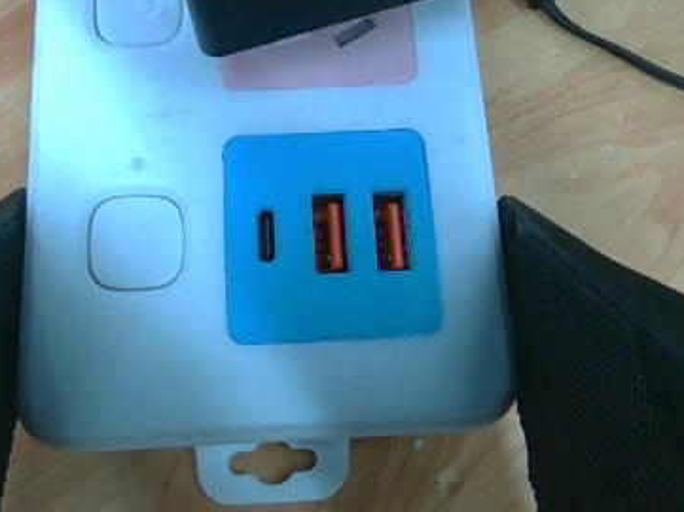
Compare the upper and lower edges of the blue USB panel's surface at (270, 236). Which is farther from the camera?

Upper.

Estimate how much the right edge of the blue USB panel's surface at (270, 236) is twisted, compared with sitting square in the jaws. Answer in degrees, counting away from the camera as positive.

1

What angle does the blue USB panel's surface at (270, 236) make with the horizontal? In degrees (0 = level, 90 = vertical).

1 deg.

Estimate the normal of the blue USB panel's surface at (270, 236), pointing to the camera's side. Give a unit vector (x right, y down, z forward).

(0.09, -0.17, -0.98)

